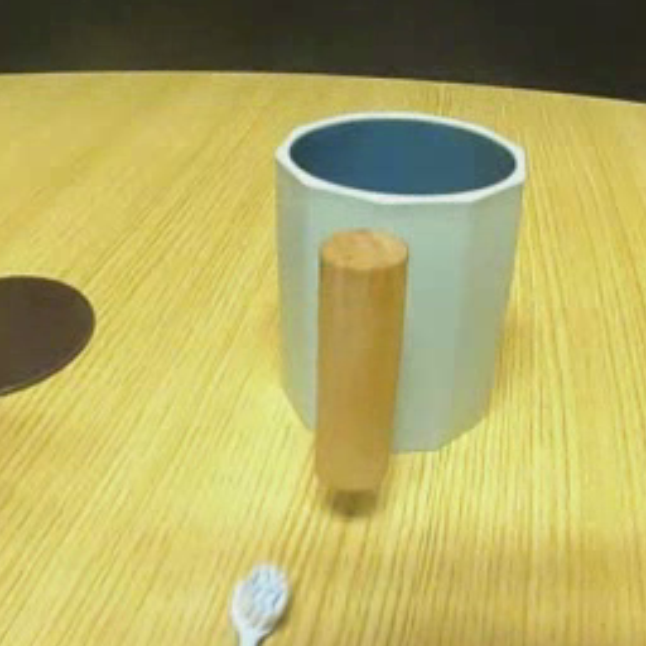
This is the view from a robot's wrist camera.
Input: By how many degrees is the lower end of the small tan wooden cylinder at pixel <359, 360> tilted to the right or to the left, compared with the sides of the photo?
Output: 4 deg to the left
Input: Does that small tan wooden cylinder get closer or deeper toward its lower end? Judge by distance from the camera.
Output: deeper
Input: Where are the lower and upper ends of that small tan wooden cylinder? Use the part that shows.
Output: <348, 489> and <366, 231>
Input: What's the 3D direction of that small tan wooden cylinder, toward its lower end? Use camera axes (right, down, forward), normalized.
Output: x=-0.02, y=0.84, z=0.53
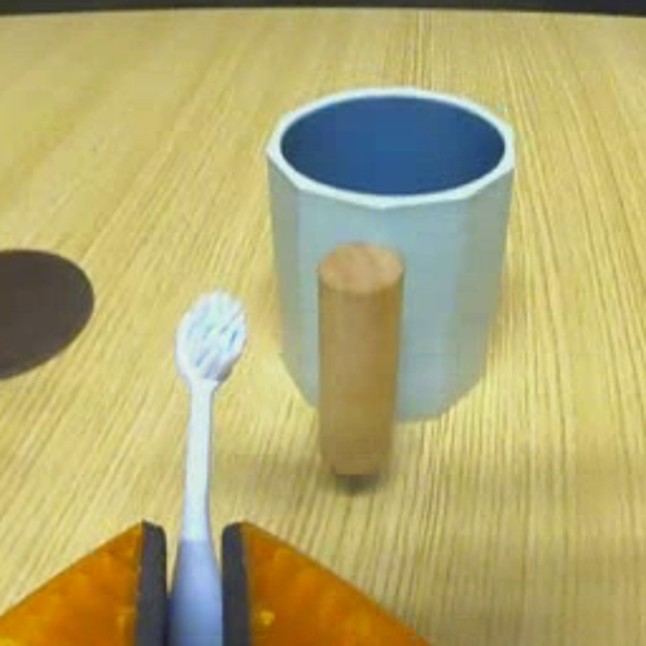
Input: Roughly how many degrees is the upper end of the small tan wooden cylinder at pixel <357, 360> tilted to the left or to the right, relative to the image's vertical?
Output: 1 deg to the right
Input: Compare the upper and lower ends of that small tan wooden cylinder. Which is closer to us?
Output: the upper end
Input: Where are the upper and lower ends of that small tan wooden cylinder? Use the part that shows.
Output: <358, 243> and <354, 478>
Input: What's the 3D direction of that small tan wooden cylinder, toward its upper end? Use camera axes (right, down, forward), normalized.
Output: x=-0.02, y=-0.76, z=-0.65
